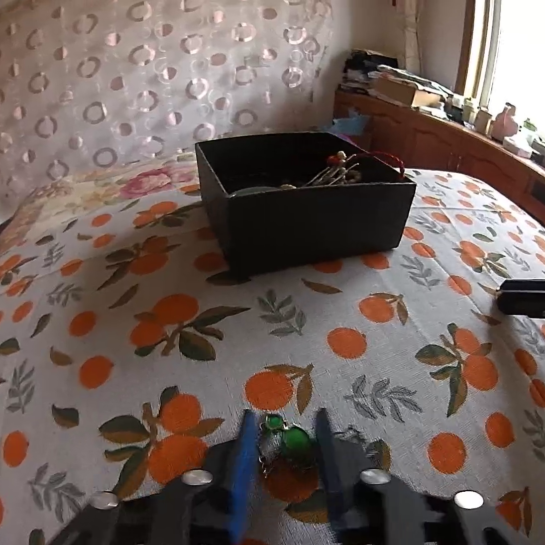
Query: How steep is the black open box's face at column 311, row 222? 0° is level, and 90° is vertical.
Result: 89 degrees
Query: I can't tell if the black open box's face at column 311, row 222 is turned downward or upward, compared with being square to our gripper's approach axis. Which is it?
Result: downward
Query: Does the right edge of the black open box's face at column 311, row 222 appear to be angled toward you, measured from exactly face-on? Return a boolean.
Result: false
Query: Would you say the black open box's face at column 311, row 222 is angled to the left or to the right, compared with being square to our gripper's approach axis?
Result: to the right
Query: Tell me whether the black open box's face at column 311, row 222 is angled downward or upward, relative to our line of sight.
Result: downward
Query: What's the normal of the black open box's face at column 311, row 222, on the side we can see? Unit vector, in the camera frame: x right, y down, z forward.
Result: [0.33, 0.62, -0.71]
